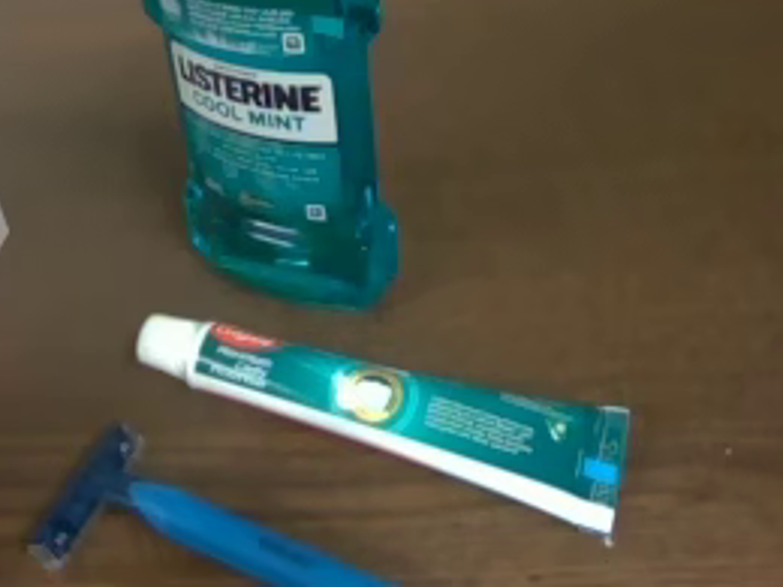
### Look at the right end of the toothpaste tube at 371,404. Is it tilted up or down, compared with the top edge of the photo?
down

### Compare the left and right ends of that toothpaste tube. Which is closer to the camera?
the right end

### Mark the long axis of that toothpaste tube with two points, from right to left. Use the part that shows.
622,479 and 139,334

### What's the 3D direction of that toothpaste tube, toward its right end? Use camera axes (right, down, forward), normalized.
[0.95, 0.23, -0.23]

